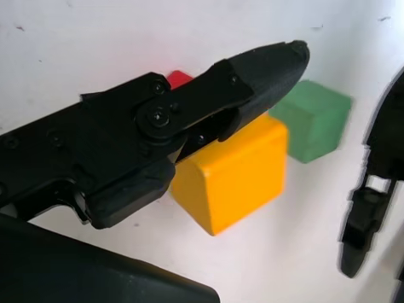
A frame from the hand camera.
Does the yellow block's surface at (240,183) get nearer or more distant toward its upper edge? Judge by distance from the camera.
Nearer
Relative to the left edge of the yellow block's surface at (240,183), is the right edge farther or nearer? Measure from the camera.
Farther
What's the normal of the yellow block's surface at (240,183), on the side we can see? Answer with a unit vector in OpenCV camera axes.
[0.53, 0.46, -0.72]
